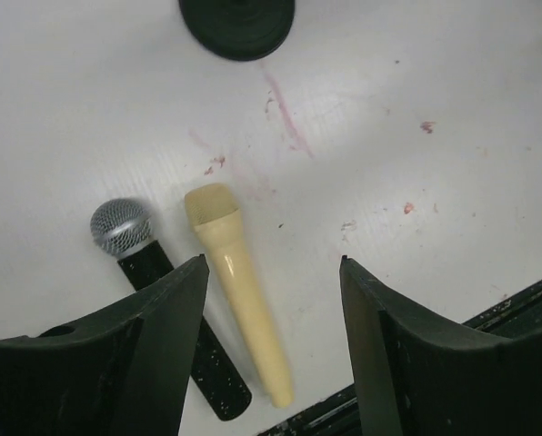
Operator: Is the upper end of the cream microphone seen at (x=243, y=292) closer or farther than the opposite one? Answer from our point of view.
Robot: closer
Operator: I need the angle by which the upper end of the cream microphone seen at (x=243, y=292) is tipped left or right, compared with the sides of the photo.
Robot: left by 22 deg
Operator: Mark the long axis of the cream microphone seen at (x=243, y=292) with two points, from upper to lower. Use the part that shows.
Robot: (x=202, y=187) and (x=288, y=405)
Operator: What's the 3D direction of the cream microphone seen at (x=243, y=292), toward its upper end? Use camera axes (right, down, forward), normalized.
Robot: [-0.32, -0.92, -0.22]
